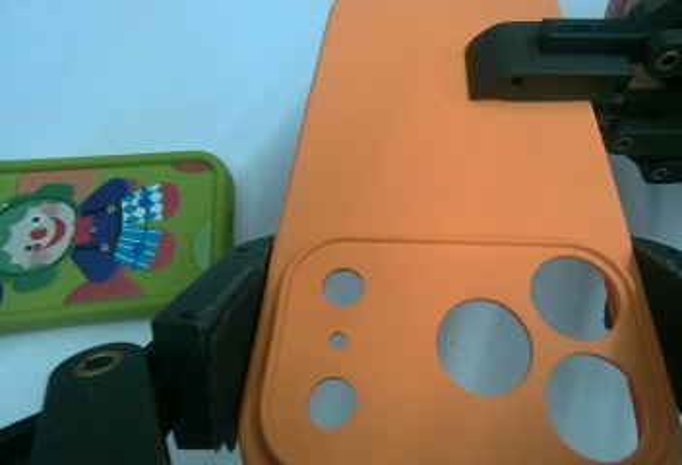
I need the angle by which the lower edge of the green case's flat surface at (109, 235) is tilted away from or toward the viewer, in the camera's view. Toward the viewer by 29°.
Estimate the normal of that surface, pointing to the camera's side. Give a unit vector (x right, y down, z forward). x=-0.02, y=-0.45, z=-0.89
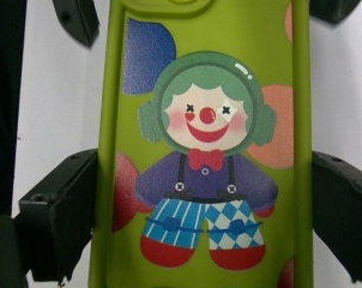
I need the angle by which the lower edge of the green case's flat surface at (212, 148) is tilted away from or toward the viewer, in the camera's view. Toward the viewer by 3°.
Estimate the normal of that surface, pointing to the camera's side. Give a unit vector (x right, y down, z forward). x=-0.01, y=-0.07, z=-1.00
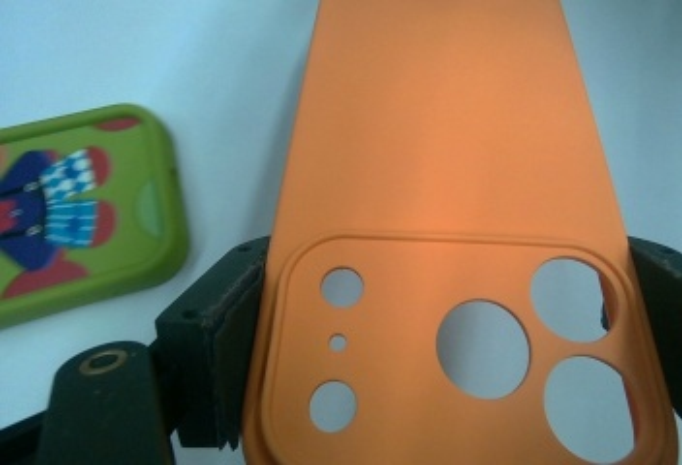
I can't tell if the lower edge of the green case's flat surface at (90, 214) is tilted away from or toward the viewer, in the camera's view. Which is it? Toward the viewer.
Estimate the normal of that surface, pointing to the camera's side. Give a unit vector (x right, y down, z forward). x=-0.08, y=-0.36, z=-0.93
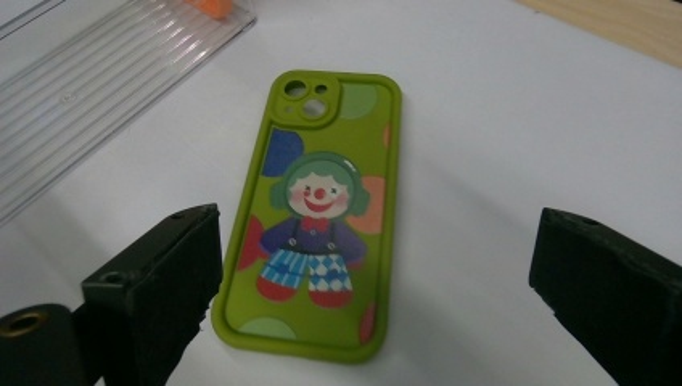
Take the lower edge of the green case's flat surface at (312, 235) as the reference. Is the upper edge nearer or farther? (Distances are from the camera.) Farther.
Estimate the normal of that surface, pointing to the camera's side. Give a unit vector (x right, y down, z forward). x=-0.06, y=-0.43, z=-0.90
